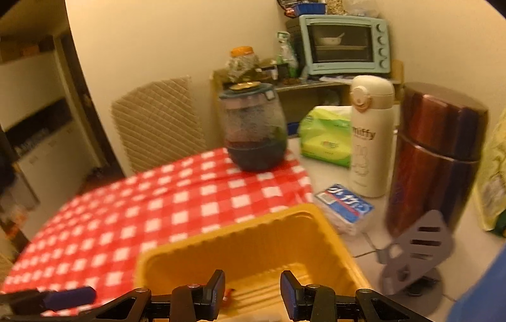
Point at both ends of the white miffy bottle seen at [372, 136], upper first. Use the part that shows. [373, 75] and [366, 197]
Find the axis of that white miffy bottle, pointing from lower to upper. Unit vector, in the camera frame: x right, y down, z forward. (-0.18, -0.88, -0.45)
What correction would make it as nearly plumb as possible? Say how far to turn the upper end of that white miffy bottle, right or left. 0°
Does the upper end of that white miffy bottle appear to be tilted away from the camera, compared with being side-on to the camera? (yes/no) no
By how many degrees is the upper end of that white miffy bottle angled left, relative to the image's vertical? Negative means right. -3
